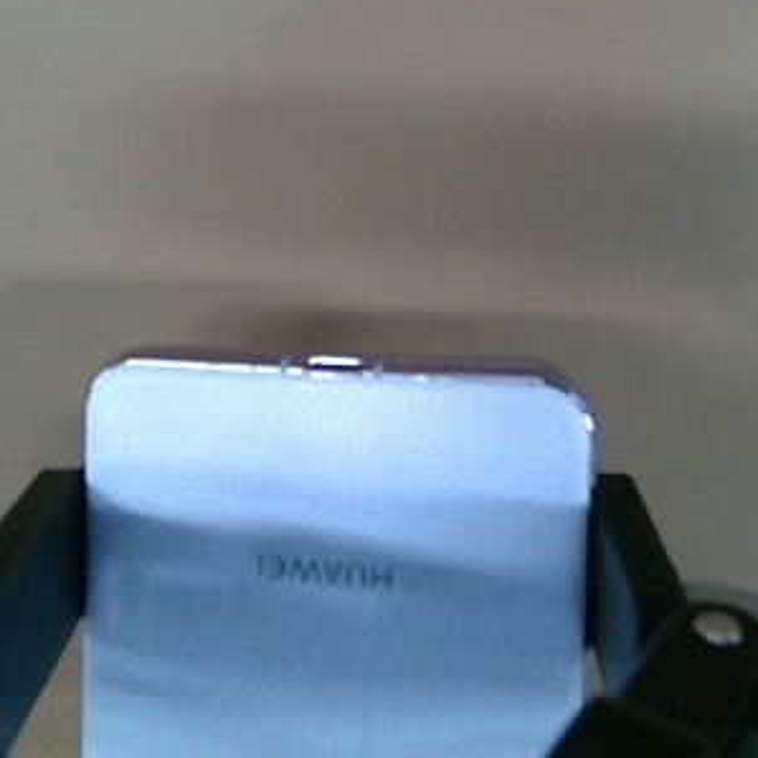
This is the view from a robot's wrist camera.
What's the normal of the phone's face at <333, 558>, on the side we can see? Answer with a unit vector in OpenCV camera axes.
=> [-0.09, 0.23, -0.97]
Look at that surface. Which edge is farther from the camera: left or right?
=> The left edge
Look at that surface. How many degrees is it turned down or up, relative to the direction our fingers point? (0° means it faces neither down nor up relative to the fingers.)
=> 6 deg up
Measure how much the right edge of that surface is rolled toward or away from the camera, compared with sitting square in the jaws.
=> 4 deg toward the camera
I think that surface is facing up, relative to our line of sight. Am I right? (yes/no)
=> No
